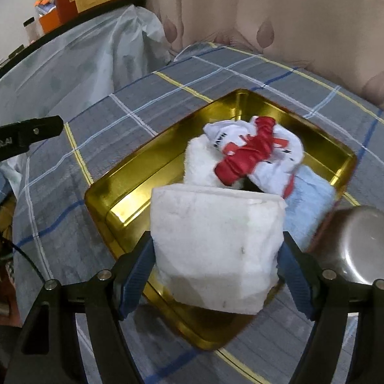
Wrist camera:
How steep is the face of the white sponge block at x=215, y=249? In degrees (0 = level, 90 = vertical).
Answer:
38 deg
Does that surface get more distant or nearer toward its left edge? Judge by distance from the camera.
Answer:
more distant
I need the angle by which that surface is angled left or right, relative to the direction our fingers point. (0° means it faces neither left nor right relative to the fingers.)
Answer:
13 deg left
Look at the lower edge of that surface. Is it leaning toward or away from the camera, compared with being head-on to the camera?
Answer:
away
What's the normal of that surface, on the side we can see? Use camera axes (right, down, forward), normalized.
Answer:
(-0.33, 0.11, -0.94)
